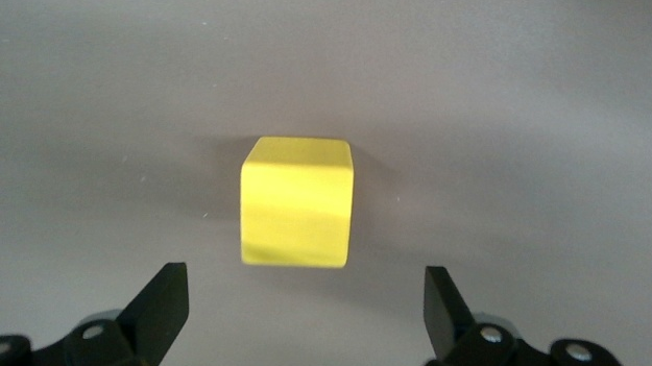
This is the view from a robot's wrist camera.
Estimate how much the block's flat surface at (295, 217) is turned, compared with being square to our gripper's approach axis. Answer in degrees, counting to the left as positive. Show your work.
Normal (right, down, forward): [-0.03, 0.32, -0.95]
Fingers: [0.02, -0.25, 0.97]
Result: 1
